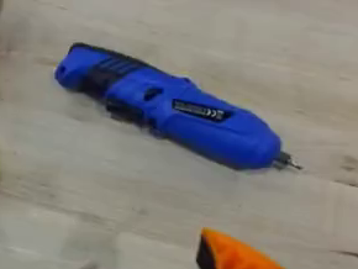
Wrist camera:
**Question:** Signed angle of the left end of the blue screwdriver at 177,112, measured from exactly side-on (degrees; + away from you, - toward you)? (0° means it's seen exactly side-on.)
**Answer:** 5

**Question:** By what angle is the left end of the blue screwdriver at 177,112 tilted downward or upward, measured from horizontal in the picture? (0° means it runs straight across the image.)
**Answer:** Up by 26°

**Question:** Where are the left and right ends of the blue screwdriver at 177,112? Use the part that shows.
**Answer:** 62,56 and 299,170

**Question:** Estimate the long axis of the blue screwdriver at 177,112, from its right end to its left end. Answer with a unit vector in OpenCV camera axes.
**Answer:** [-0.89, -0.45, 0.06]

